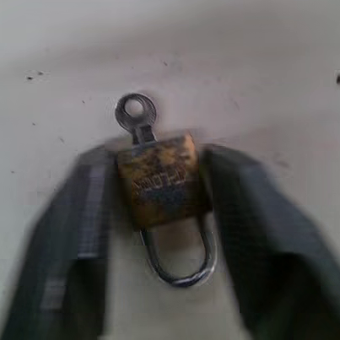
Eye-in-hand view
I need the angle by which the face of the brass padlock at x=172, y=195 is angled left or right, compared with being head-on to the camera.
7 degrees right
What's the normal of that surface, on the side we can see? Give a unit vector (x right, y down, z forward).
x=0.12, y=-0.01, z=-0.99
